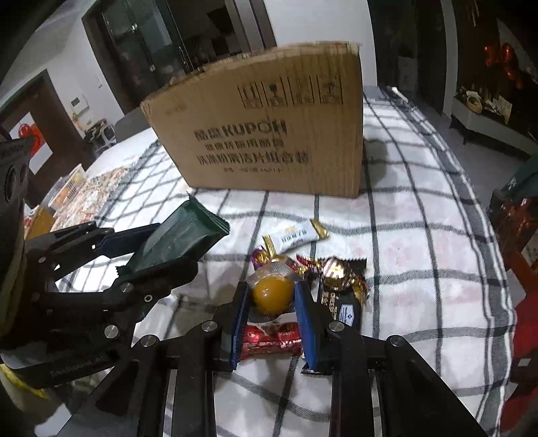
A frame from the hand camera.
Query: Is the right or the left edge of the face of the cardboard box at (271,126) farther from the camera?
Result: the left edge
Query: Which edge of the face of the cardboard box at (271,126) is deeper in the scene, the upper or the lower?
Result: the lower edge
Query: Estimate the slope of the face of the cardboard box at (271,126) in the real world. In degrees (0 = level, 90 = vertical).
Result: 88 degrees
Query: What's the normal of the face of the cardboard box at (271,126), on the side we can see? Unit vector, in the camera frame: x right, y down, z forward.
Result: [-0.31, 0.79, -0.52]
